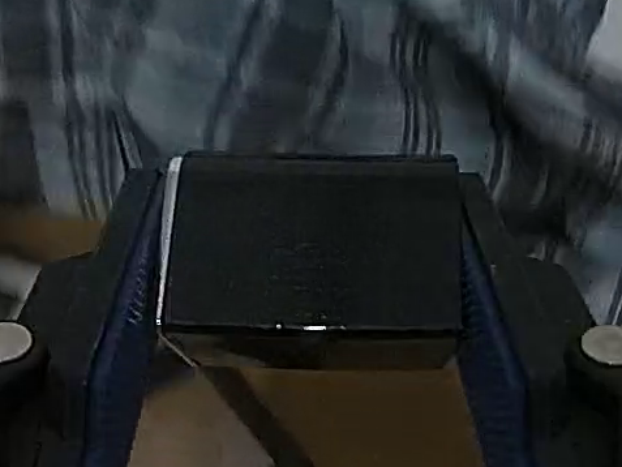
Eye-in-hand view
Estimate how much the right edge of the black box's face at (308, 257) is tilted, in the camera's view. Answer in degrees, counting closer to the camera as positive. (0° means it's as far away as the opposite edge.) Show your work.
Normal (right, down, forward): (-0.02, -0.38, -0.93)
Result: 1
